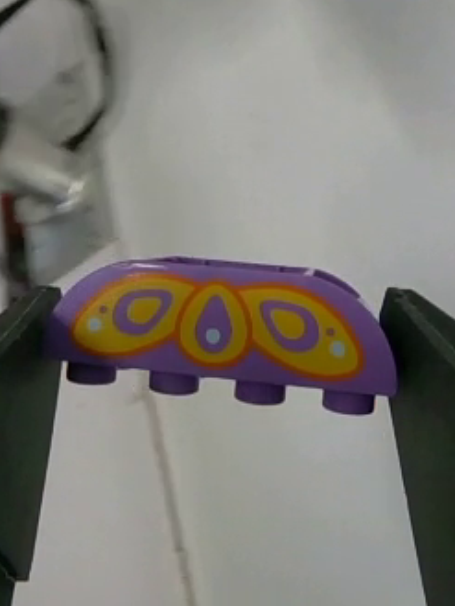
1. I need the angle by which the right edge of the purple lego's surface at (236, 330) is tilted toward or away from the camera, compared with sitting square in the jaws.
6° toward the camera
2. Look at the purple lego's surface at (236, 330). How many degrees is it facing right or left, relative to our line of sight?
6° left
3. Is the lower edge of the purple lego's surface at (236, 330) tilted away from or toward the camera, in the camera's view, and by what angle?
2° toward the camera
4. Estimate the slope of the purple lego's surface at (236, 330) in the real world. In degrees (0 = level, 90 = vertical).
32°
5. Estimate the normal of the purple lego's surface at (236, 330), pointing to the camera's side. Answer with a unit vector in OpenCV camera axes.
(-0.12, -0.07, -0.99)
